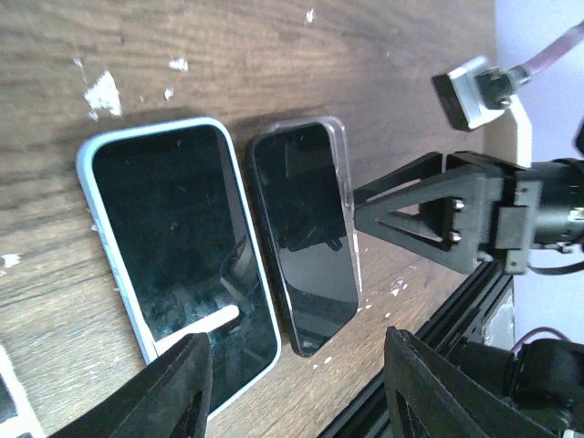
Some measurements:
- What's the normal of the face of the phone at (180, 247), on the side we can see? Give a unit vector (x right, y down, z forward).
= (0.71, 0.03, -0.71)
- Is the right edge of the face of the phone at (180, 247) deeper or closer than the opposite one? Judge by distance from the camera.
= deeper
